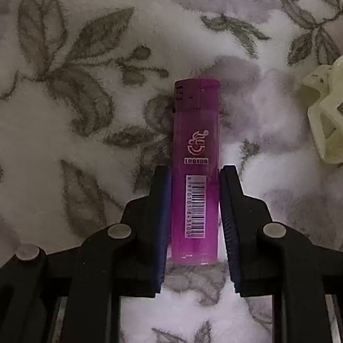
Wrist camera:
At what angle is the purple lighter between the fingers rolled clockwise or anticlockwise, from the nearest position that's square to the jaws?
2 deg clockwise
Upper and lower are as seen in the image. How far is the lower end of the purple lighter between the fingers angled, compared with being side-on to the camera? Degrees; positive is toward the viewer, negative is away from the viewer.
8
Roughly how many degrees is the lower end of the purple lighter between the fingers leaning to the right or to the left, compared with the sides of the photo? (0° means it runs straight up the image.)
1 deg to the left
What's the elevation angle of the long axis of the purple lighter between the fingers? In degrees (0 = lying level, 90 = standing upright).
8 deg
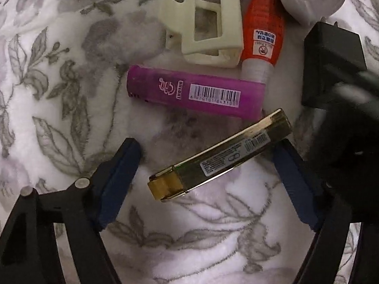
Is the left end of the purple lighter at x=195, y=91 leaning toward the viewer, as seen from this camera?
no
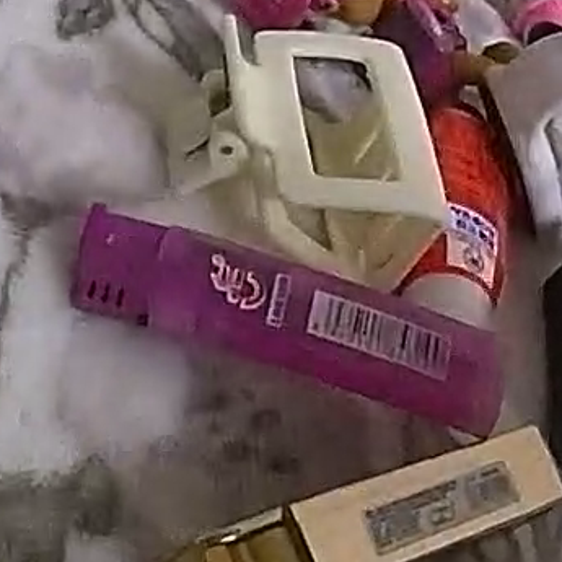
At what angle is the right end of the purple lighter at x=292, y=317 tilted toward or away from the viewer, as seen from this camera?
7 deg away from the viewer
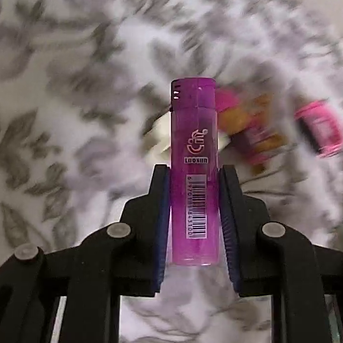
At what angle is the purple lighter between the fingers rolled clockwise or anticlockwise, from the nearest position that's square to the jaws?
1 deg anticlockwise
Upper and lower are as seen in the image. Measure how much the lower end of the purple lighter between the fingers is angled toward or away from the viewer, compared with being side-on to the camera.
0 deg
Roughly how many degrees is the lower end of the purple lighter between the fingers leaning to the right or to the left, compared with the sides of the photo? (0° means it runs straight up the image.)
1 deg to the right
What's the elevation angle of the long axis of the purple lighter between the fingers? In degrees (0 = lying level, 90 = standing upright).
11 deg
